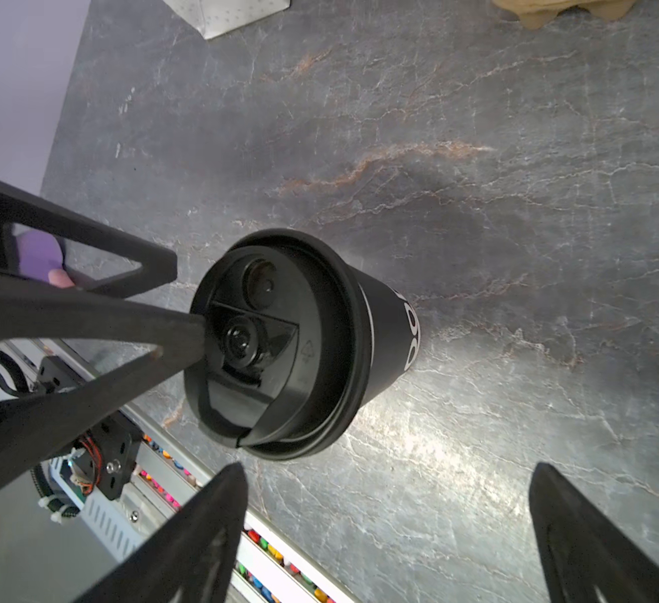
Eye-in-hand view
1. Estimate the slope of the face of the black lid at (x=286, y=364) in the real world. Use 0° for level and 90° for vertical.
4 deg
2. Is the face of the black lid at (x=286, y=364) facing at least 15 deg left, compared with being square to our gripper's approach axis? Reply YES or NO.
YES
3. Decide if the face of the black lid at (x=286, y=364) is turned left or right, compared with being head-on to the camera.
left
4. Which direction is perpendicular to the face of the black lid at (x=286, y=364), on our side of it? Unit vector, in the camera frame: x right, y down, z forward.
(-0.50, -0.04, -0.87)
